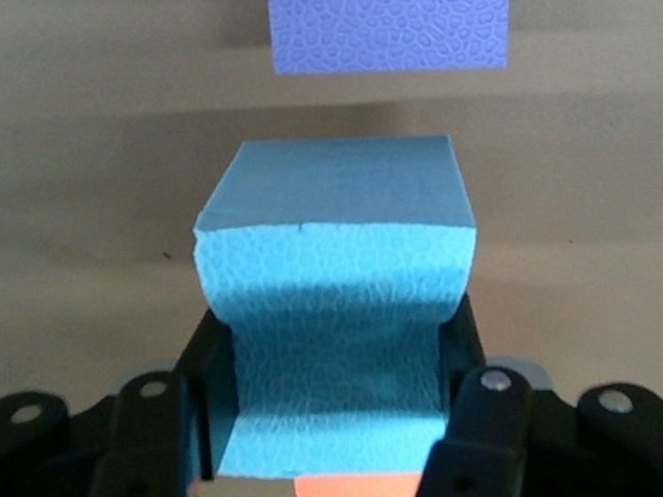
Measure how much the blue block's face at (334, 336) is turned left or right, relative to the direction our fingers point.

0°

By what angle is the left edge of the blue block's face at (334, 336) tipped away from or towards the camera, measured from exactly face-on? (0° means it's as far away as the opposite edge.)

4° away from the camera

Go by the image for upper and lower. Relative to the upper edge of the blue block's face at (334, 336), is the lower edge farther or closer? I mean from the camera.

Farther

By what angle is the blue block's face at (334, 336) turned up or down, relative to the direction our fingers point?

8° down

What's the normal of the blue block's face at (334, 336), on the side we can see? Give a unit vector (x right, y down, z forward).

x=-0.06, y=0.48, z=-0.88

